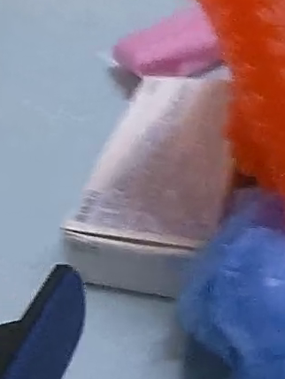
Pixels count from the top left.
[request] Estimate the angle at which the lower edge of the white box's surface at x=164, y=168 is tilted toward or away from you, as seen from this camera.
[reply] toward by 48 degrees
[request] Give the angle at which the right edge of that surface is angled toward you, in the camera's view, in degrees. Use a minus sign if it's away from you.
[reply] 10
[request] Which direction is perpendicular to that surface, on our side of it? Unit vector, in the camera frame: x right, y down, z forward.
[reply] x=-0.14, y=-0.71, z=-0.69
